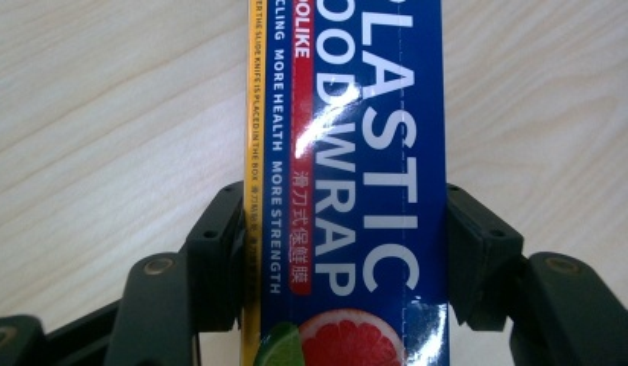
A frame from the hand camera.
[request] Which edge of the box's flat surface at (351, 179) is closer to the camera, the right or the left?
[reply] left
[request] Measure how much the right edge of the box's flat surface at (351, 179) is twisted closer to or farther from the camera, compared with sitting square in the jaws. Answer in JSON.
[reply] {"direction": "farther", "degrees": 4}
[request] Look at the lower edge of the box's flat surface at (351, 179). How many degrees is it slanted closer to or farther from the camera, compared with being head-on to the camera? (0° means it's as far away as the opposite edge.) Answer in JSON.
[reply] {"direction": "closer", "degrees": 8}
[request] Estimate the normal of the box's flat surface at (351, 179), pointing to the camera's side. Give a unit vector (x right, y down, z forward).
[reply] (0.09, -0.12, -0.99)
